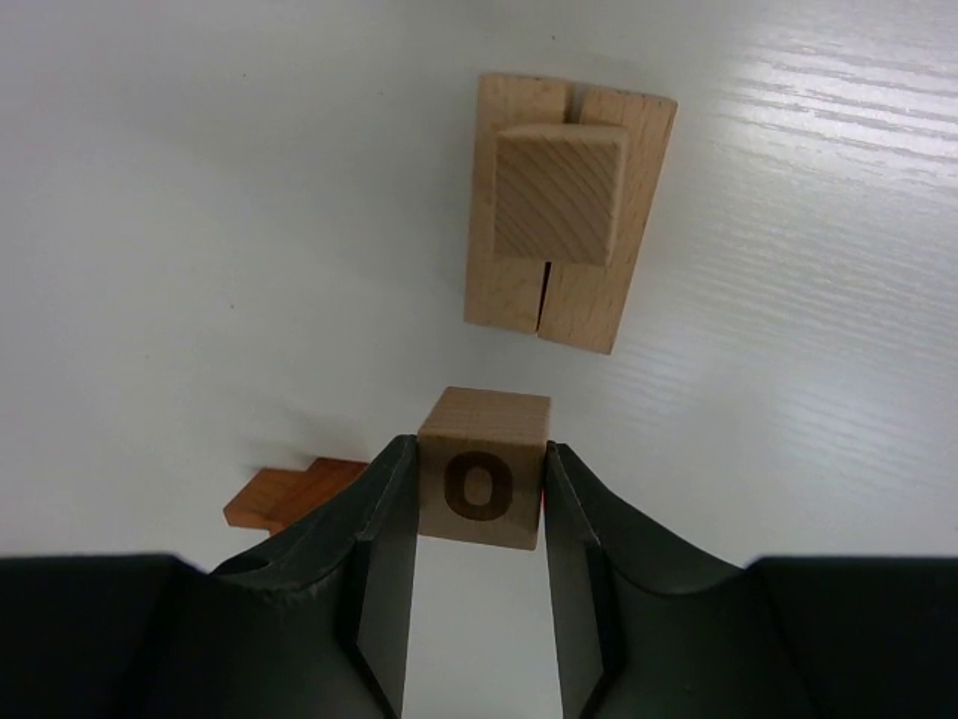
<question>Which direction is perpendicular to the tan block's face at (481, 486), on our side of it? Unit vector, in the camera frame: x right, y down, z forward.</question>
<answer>(-0.13, 0.28, -0.95)</answer>
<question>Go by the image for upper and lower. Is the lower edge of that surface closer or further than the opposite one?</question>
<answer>Further.</answer>
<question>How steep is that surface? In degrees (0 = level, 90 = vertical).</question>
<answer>14 degrees.</answer>
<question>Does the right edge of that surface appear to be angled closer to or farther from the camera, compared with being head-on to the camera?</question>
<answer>Closer.</answer>
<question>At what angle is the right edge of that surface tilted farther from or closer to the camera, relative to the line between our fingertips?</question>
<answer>Closer by 7 degrees.</answer>
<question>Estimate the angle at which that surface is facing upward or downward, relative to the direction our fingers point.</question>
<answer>Up by 32 degrees.</answer>
